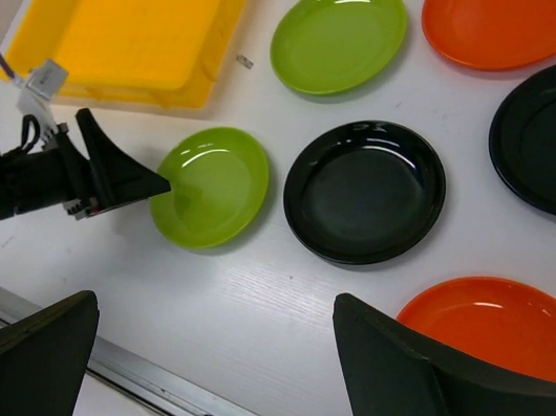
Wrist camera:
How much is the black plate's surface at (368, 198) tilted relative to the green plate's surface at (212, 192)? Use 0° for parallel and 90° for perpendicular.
0°
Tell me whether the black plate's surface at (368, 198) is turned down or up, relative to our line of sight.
Up
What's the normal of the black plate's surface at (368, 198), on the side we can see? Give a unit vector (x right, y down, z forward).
[-0.29, -0.37, -0.88]
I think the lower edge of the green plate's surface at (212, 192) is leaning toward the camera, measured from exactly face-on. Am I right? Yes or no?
Yes
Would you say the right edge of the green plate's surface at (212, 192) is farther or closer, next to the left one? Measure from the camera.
Closer
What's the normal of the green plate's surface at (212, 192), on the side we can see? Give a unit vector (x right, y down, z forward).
[-0.29, -0.36, -0.88]
